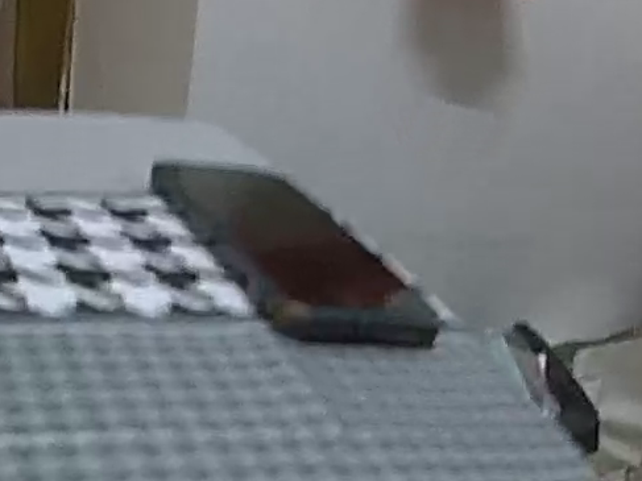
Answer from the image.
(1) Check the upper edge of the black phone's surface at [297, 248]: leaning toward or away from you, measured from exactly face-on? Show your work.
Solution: Normal (right, down, forward): [0.24, -0.91, -0.34]
Result: Away
